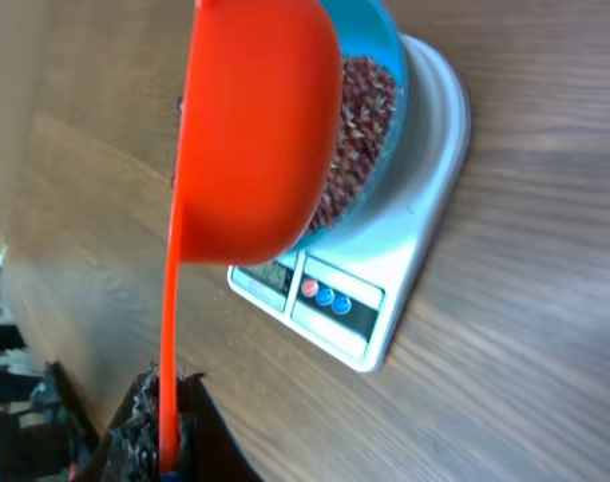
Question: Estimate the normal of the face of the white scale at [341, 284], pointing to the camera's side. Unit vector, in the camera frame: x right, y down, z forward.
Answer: [-0.62, 0.01, -0.78]

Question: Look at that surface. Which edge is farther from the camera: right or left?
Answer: left

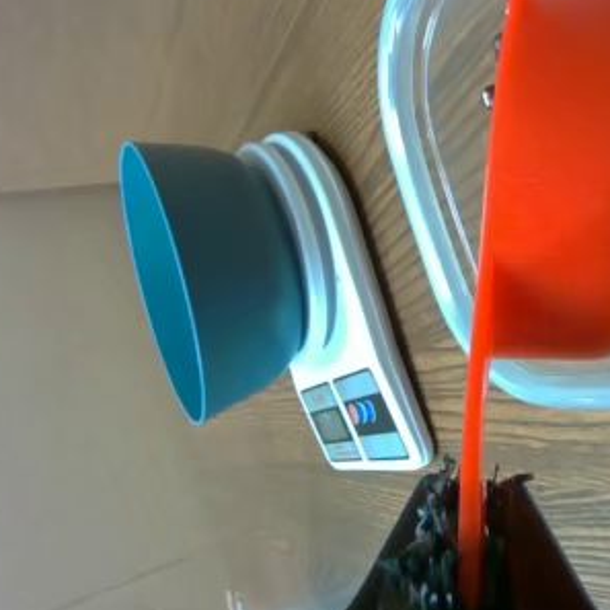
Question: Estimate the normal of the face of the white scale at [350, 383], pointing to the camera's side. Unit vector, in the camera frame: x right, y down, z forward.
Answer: [-0.89, 0.31, -0.34]

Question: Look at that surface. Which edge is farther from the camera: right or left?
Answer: left

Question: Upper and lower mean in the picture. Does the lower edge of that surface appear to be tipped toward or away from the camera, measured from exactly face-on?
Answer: away

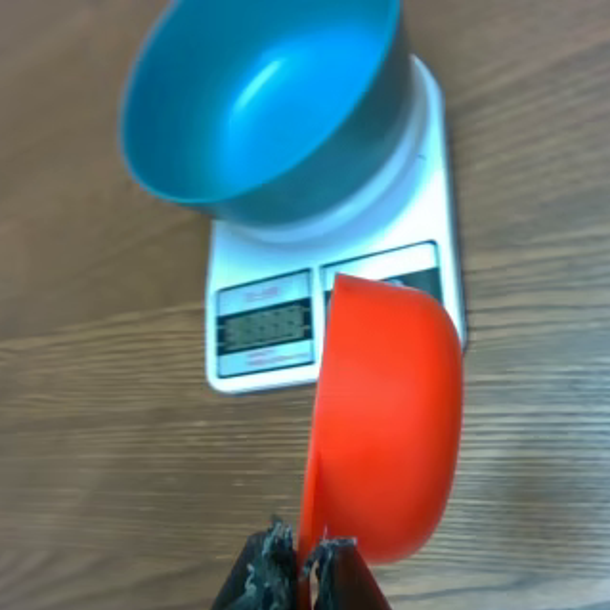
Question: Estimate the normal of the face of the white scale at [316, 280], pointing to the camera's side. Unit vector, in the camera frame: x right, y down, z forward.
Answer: [-0.48, -0.27, -0.83]

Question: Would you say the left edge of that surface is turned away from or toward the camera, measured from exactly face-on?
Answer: away

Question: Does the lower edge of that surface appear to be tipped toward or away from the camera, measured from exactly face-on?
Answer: toward

